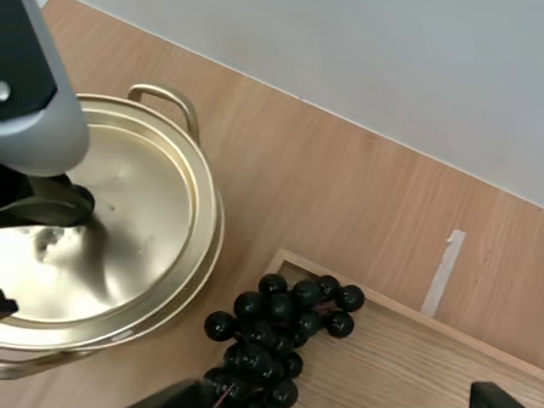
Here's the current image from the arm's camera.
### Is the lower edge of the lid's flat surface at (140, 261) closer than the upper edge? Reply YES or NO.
YES

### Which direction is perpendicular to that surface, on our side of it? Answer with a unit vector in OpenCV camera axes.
x=-0.04, y=-0.40, z=-0.92

